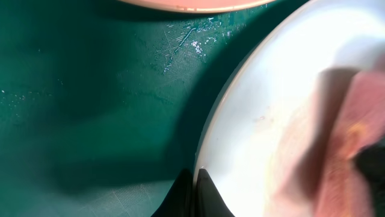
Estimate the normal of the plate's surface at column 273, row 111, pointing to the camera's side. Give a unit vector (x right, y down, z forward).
(0.30, 0.26, -0.92)
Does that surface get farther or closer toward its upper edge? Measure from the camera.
closer
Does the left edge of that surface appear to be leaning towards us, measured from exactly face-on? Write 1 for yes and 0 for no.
1
